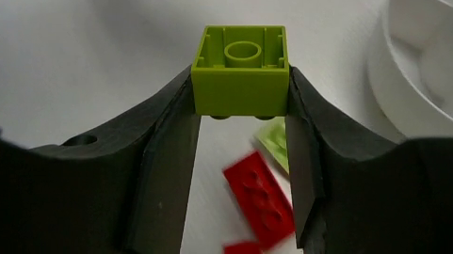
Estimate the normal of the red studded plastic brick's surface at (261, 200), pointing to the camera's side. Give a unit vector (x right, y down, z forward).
x=-0.14, y=-0.26, z=-0.95
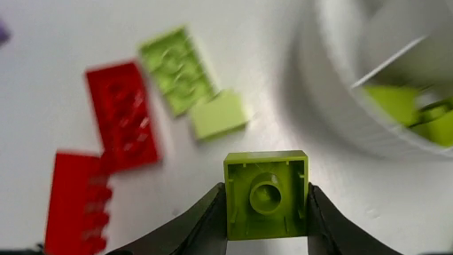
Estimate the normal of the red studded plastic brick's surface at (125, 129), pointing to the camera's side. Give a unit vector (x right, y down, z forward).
x=-0.04, y=-0.15, z=-0.99
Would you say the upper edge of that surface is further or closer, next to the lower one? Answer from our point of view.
Further.
